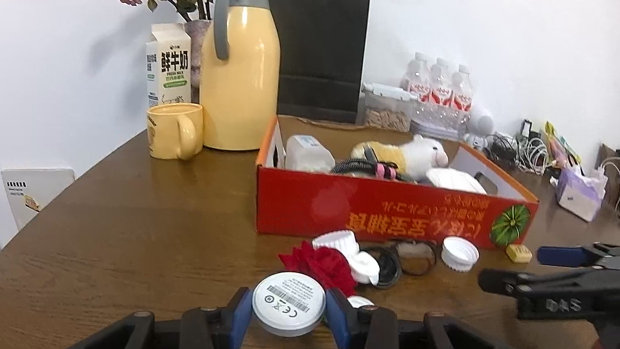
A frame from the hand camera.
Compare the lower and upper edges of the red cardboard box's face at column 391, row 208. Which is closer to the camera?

Upper

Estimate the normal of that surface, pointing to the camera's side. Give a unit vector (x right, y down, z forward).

[0.03, 0.43, -0.90]

